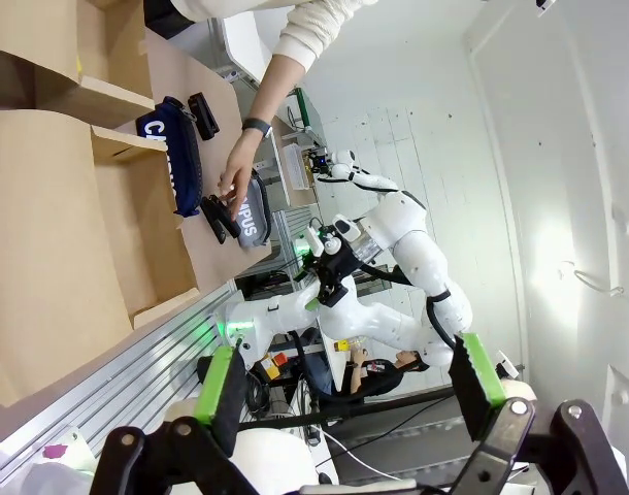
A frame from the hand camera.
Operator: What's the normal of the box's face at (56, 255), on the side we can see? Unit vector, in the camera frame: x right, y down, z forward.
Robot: x=0.96, y=-0.23, z=-0.15
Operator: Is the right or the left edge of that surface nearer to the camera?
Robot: the left edge
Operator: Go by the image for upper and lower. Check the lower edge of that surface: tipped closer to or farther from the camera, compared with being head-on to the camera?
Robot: closer to the camera
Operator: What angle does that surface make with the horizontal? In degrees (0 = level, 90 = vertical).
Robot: 2°
